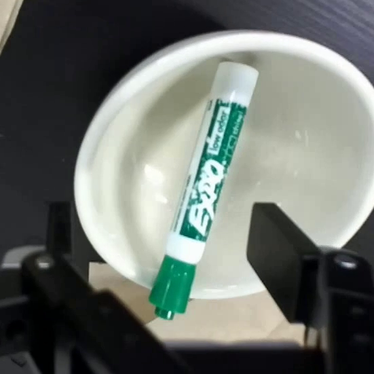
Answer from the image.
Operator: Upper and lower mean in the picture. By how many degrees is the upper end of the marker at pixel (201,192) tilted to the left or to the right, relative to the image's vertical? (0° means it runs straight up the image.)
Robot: To the right by 17 deg
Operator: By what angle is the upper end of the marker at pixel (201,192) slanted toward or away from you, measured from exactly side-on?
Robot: Away from me by 1 deg
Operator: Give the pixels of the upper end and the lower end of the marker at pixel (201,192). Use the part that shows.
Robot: (240,63) and (163,318)
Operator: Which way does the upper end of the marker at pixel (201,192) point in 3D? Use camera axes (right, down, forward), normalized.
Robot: (0.29, -0.96, 0.02)
